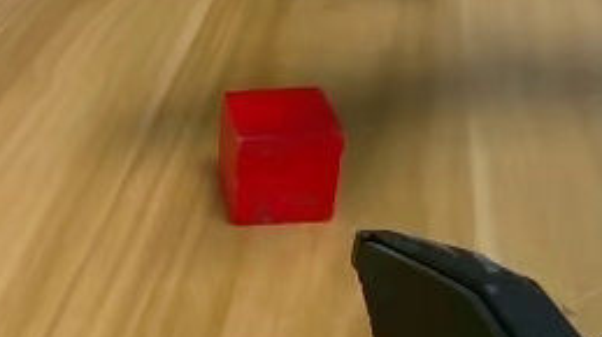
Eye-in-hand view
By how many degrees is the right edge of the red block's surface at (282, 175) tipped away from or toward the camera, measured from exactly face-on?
away by 13 deg
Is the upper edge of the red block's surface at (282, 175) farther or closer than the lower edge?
closer
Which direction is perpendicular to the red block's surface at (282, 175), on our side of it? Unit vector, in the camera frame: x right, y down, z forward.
[0.23, 0.40, -0.89]
